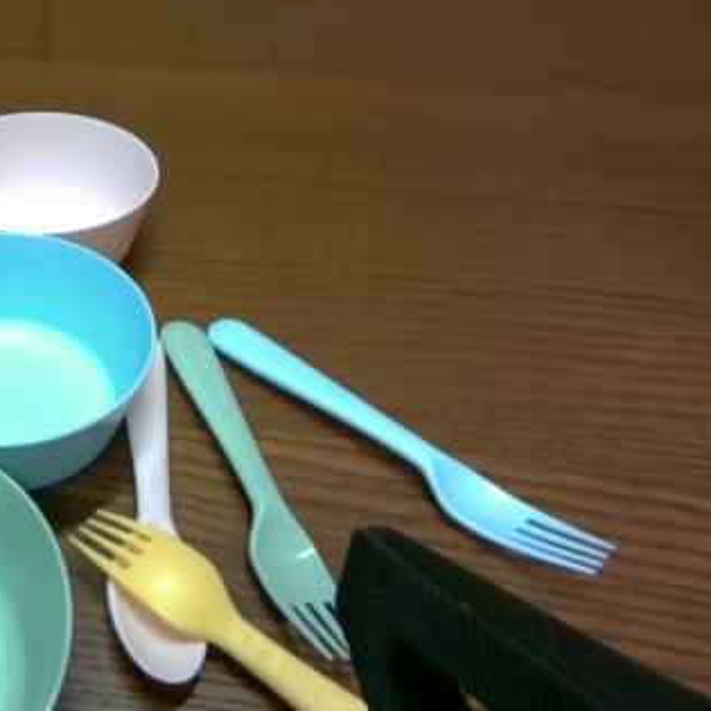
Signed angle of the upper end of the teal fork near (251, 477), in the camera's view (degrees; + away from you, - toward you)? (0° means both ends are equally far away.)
34
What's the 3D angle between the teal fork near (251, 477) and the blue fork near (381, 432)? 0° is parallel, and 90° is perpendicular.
30 degrees
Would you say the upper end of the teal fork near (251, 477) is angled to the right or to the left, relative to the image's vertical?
left
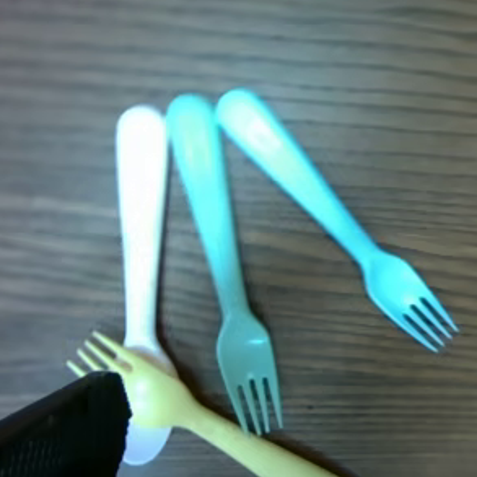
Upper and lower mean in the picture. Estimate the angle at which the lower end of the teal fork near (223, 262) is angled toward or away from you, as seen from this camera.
7 degrees away
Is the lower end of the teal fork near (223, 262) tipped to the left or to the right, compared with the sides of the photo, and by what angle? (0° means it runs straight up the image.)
13 degrees right
